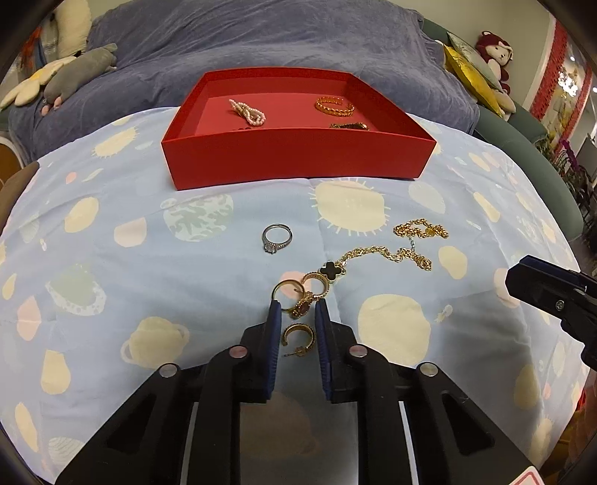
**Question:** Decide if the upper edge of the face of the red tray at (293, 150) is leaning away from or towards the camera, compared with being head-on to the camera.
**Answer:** towards

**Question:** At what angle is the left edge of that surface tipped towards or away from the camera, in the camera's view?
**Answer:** 12 degrees towards

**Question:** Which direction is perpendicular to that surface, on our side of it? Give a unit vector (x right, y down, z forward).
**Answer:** x=0.20, y=0.81, z=-0.55

